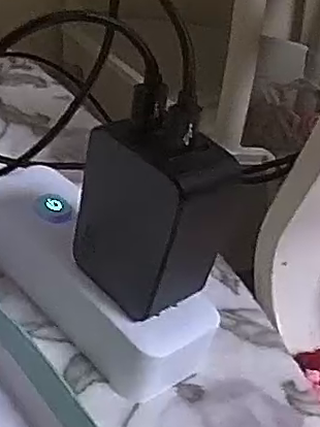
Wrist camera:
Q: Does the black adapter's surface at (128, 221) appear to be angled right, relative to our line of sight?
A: no
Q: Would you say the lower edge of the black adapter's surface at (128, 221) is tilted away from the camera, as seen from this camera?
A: yes
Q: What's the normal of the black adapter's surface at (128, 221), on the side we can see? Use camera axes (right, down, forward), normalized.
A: [-0.62, 0.32, -0.72]
